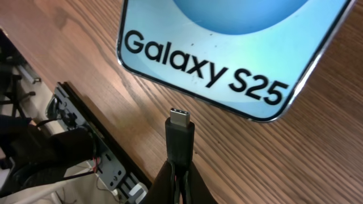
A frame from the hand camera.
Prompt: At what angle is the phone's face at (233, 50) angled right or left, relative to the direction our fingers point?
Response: left by 16 deg

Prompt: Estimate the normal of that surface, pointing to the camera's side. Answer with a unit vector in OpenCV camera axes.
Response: [-0.27, 0.34, -0.90]

